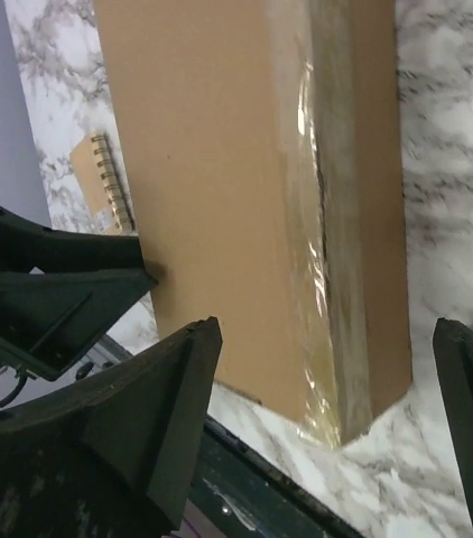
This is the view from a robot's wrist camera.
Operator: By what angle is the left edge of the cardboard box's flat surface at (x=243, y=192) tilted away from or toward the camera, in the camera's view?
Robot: 54° away from the camera
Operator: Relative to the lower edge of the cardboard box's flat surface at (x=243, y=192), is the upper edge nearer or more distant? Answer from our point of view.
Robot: nearer
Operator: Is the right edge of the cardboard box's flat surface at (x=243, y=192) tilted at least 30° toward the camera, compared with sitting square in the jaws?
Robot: yes
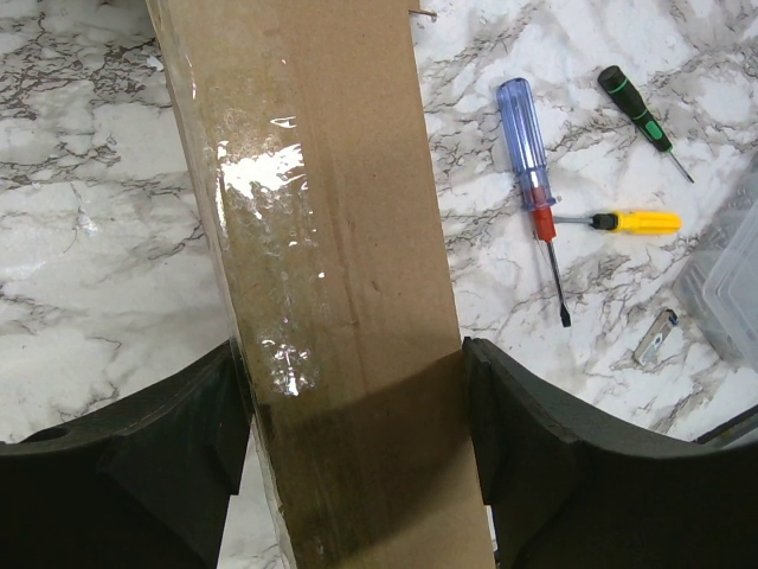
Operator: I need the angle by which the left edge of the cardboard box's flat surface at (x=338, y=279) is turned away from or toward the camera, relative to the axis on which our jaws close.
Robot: 21° toward the camera
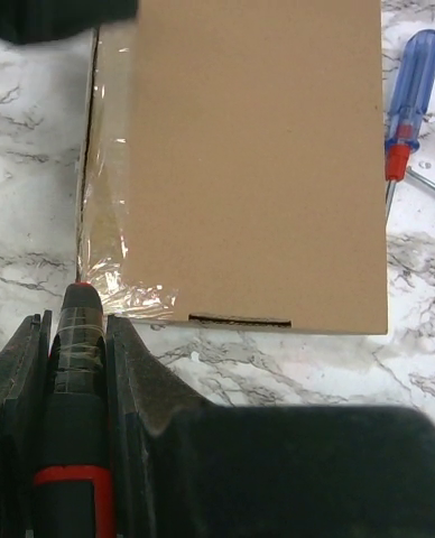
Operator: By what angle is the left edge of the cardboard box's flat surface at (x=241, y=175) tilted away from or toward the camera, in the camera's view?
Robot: 19° toward the camera
